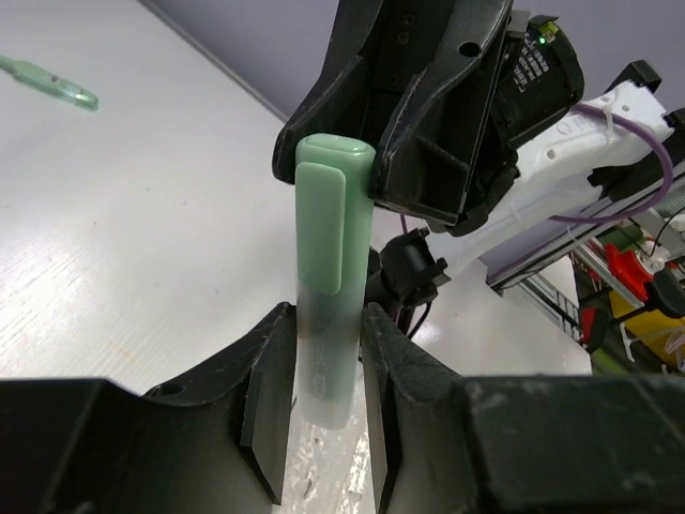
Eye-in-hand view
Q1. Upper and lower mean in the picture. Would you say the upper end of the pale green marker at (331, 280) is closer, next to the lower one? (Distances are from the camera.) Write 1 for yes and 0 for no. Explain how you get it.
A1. Ends: upper (339, 135); lower (324, 428)
Axis, lower to upper (right, down, forward): x=0.06, y=-0.83, z=-0.56
Result: 1

